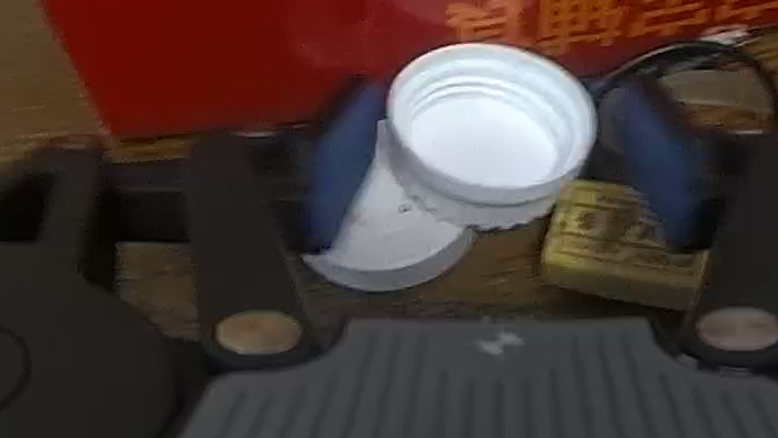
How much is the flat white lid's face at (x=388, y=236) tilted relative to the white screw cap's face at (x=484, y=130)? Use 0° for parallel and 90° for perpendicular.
12°
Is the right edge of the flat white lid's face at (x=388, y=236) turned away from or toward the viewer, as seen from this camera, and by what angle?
7° toward the viewer
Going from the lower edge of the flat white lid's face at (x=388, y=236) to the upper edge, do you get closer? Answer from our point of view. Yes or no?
no
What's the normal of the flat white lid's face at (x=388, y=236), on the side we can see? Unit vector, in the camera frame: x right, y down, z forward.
x=-0.11, y=-0.53, z=-0.84
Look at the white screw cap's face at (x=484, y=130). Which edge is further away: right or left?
the right edge
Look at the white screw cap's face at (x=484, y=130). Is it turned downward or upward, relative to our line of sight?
upward
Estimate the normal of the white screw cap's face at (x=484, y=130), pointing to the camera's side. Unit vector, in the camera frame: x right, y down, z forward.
x=0.10, y=-0.50, z=-0.86
